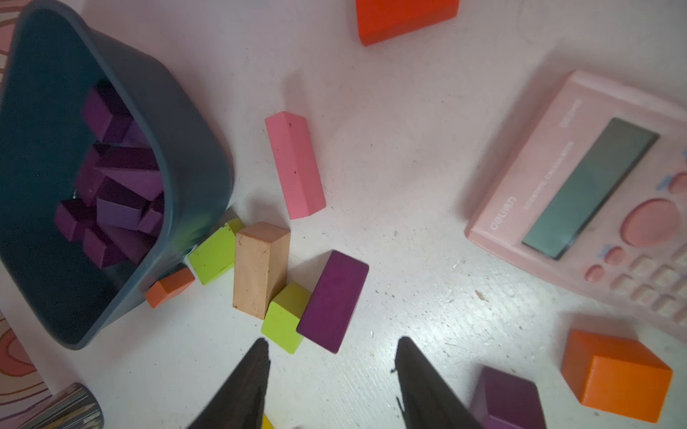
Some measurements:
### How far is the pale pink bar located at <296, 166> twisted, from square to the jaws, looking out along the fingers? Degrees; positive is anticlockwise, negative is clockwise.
13

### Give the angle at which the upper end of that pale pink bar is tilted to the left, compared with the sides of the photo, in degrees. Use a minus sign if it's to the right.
12

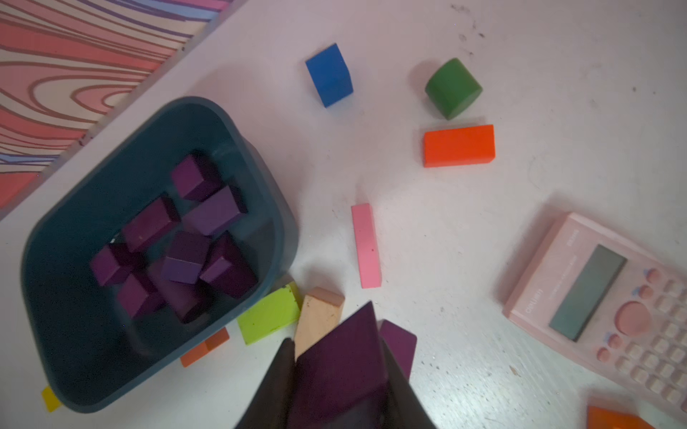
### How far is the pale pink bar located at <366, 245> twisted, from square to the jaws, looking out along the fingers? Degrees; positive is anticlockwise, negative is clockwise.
10

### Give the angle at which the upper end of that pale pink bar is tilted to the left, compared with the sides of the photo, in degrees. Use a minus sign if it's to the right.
8

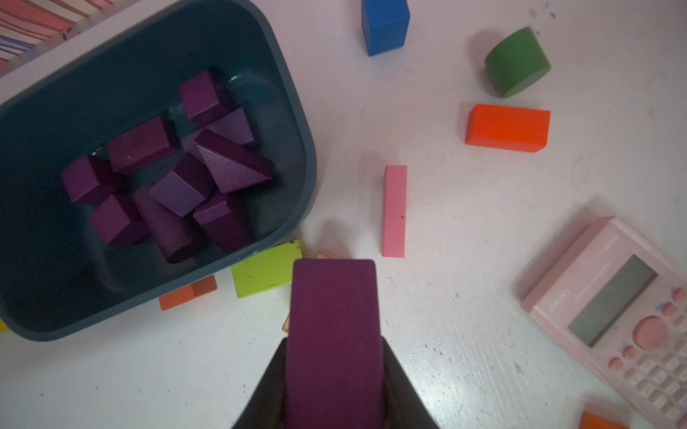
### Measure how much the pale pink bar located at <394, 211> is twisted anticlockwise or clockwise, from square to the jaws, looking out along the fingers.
Clockwise by 4 degrees

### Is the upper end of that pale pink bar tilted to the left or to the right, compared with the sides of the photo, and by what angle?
To the right by 3 degrees

